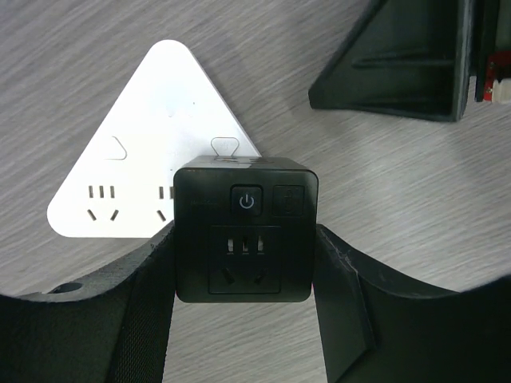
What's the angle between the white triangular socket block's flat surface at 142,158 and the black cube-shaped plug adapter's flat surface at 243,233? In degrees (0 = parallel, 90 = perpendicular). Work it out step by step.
Normal (right, down, forward): (0.02, 0.17, -0.99)
Other normal: (0.01, 0.19, -0.98)
Result: 1°

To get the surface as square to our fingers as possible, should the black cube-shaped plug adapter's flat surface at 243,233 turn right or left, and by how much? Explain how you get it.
Normal (right, down, forward): (0.01, 0.19, -0.98)
Fingers: (-0.01, -0.77, 0.64)
Result: 0°

